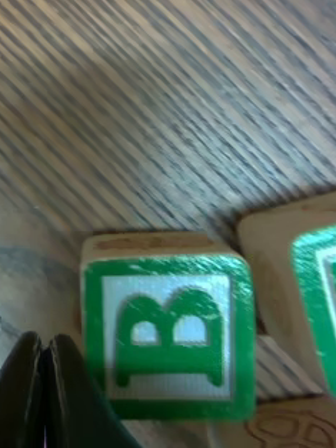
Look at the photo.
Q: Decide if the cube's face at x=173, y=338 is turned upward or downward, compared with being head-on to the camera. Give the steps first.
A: Normal (right, down, forward): (0.17, 0.10, -0.98)
Result: Down.
